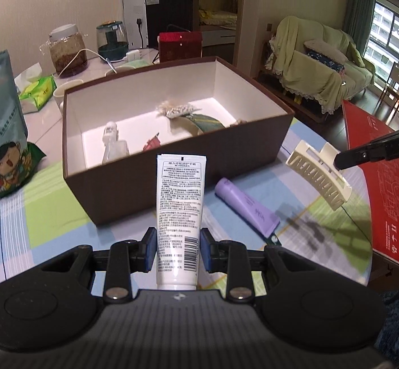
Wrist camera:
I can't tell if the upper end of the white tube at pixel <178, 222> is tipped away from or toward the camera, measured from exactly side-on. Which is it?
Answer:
Away from the camera.
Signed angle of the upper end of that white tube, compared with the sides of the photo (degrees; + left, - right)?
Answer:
-3
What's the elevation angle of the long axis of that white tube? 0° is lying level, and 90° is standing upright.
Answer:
13 degrees.
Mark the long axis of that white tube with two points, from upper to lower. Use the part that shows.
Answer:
<182, 154> and <175, 290>
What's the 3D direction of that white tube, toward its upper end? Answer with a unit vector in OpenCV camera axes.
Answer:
(0.01, -0.92, 0.38)
